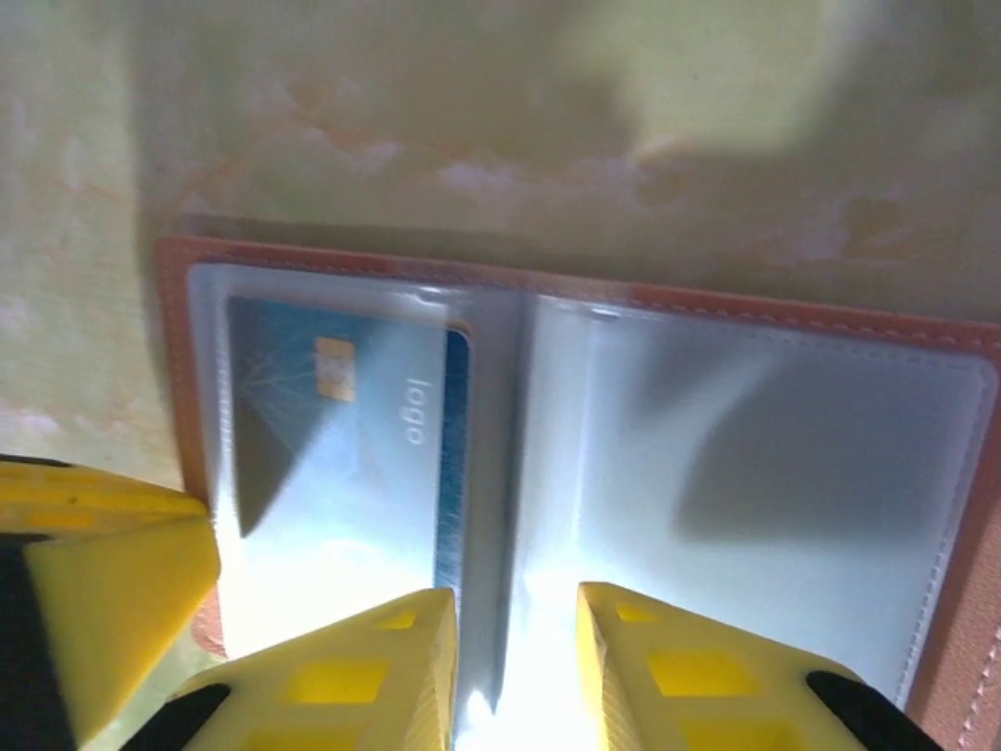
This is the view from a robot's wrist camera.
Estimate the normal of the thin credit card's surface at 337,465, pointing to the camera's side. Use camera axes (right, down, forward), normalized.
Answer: x=-0.44, y=0.23, z=-0.87
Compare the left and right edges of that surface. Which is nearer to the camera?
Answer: the right edge
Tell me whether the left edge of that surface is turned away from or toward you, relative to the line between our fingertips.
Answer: away from me
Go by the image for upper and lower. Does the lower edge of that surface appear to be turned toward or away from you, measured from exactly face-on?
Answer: away from me
